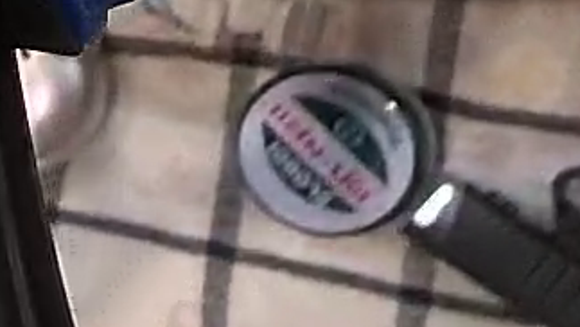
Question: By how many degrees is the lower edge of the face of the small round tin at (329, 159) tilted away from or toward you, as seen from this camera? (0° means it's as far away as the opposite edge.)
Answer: Away from me by 7°

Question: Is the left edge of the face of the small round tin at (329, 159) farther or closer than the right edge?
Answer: Farther

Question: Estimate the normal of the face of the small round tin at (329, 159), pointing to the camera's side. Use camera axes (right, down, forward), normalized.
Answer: [-0.29, 0.12, -0.95]

